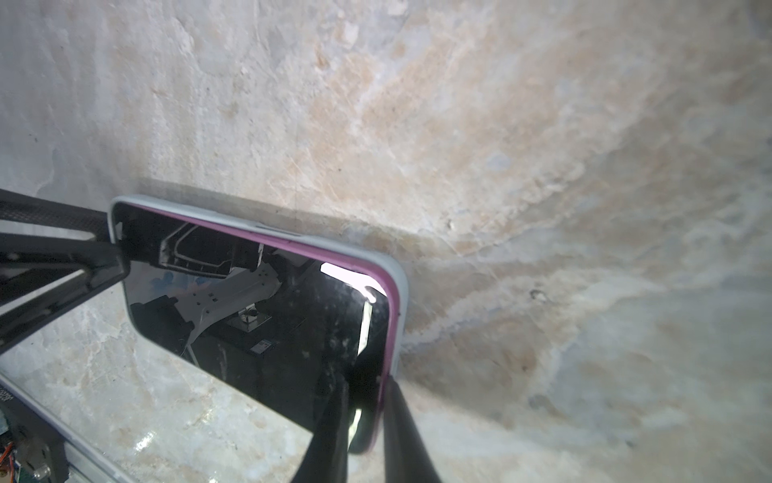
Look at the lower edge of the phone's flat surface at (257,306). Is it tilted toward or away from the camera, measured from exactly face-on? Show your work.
Normal (right, down, forward): [-0.30, 0.24, -0.92]
Result: away from the camera
